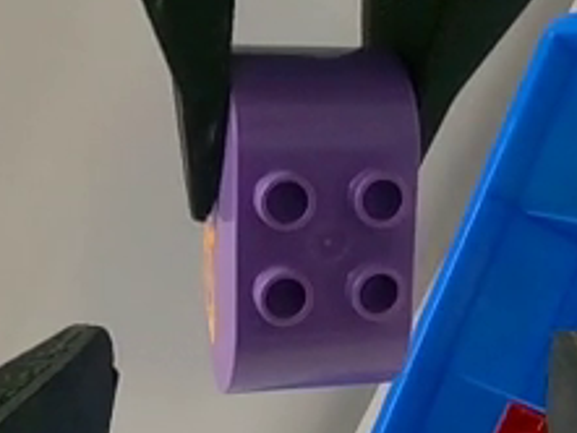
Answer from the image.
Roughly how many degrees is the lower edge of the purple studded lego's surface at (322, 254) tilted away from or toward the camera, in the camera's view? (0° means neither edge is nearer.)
12 degrees away
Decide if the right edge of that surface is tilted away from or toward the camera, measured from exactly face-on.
away
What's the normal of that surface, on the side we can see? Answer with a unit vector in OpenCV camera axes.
x=0.17, y=0.17, z=-0.97
